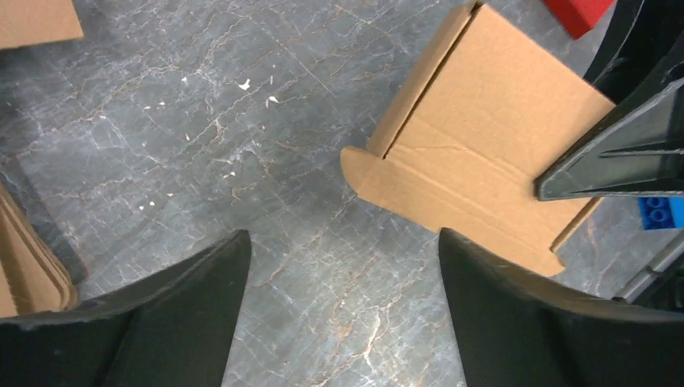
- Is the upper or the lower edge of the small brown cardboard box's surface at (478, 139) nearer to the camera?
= The upper edge
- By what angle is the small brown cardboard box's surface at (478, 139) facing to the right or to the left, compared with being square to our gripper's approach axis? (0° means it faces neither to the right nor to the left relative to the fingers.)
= To the right by 5 deg
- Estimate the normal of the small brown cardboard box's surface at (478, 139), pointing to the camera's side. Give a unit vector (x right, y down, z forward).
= (0.07, 0.43, -0.90)
